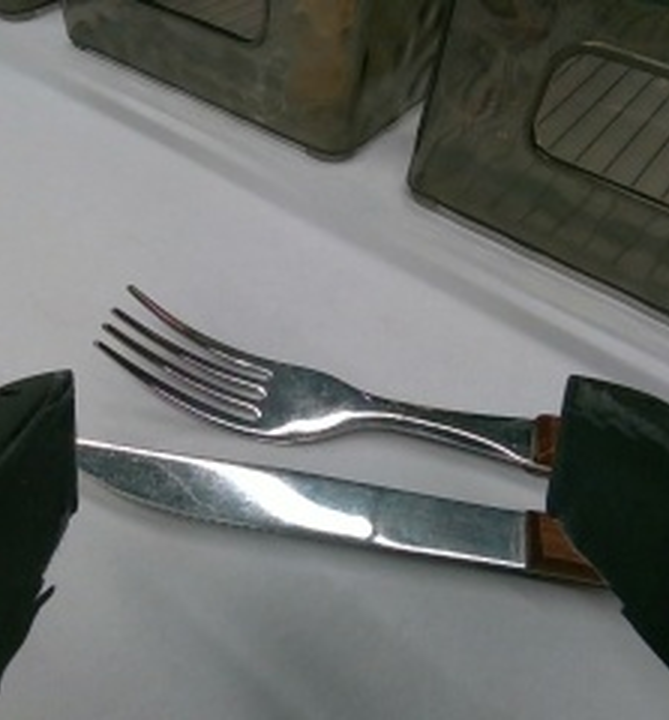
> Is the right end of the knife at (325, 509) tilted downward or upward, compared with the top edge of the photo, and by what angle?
10 degrees downward
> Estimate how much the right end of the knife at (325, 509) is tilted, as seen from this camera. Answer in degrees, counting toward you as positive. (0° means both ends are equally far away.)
0
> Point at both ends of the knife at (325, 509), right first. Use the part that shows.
(606, 559) and (74, 463)
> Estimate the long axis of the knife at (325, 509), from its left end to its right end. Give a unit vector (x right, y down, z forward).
x=0.99, y=0.15, z=-0.02
